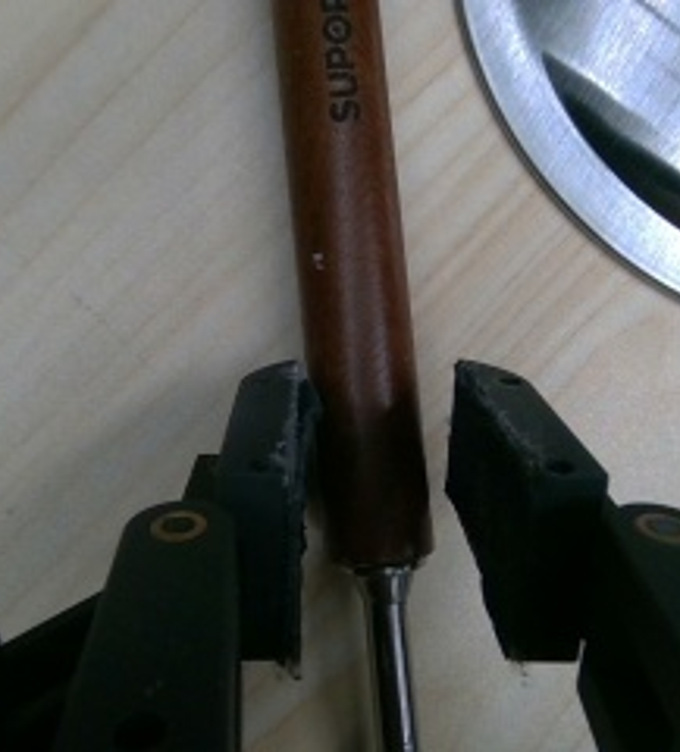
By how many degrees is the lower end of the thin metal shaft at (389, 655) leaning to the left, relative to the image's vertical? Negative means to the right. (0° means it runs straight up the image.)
-4
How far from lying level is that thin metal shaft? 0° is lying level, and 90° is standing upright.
2 degrees
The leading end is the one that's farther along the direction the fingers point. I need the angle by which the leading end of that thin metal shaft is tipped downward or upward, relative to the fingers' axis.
Up by 67 degrees
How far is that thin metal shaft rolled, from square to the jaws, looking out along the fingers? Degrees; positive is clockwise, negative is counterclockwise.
-4
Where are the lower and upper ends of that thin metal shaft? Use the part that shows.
(396, 750) and (383, 568)
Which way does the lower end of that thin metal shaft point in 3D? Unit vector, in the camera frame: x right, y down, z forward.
x=0.07, y=0.99, z=-0.09
